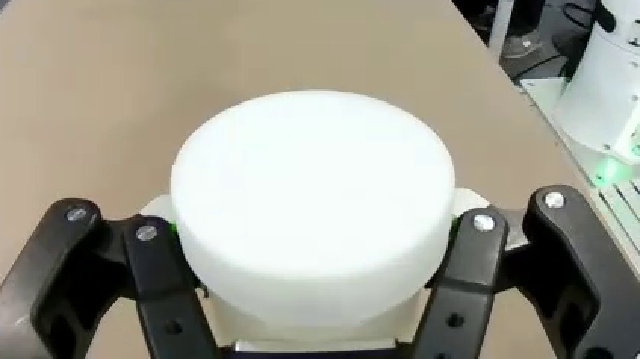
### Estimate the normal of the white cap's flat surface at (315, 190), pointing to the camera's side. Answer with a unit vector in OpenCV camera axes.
[-0.03, -0.73, -0.69]

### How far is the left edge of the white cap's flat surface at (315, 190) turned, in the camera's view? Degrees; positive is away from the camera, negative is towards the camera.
2

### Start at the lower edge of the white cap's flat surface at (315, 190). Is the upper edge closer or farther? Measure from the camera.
farther

